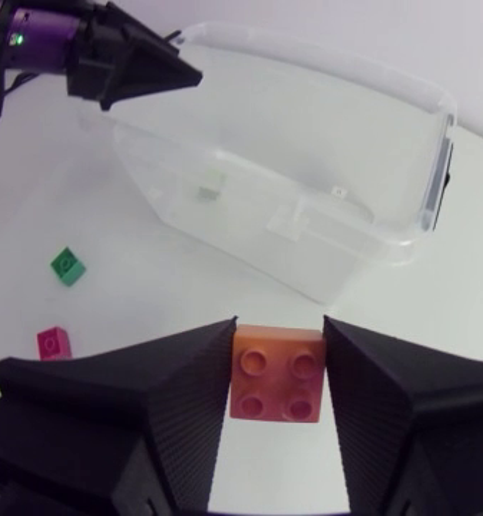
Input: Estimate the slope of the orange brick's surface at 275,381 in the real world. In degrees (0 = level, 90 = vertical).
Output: 28 degrees
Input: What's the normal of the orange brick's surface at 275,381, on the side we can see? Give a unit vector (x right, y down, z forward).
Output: (-0.10, 0.02, -0.99)
